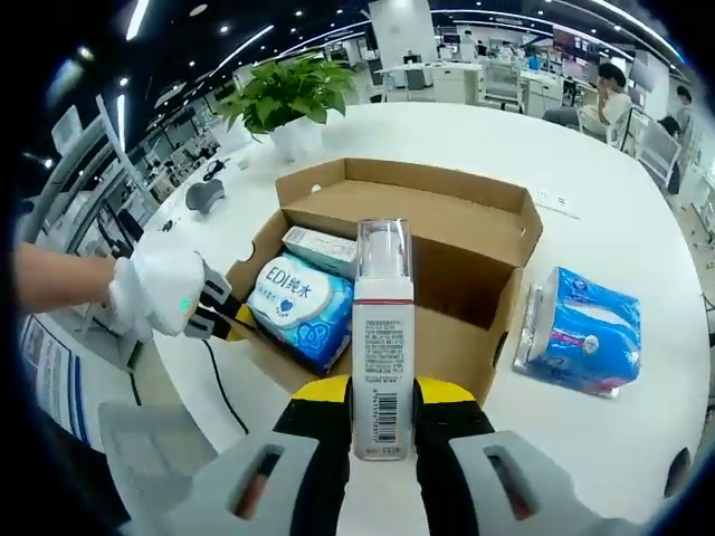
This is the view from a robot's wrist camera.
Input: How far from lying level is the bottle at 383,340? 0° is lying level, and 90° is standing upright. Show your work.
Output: Ends: upper 384,219; lower 380,460
Axis, lower to upper (right, down, forward): x=0.04, y=-0.97, z=0.23
Up: x=-0.26, y=-0.60, z=-0.76
Result: 24 degrees.
